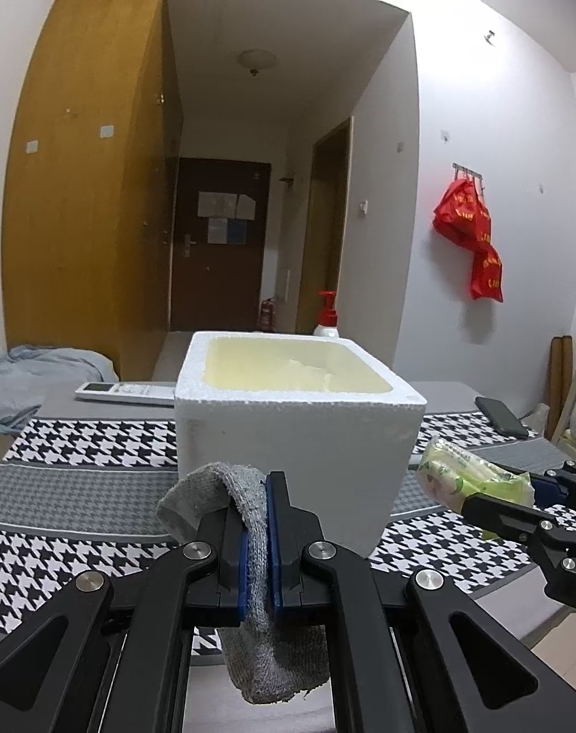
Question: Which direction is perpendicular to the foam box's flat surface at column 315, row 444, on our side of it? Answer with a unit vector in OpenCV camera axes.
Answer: [0.18, 0.32, -0.93]

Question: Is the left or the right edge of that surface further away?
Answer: The right edge

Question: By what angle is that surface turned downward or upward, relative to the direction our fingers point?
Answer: Downward by 8°

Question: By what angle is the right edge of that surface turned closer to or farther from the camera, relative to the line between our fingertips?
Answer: Farther from the camera by 5°

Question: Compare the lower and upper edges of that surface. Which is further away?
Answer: The lower edge

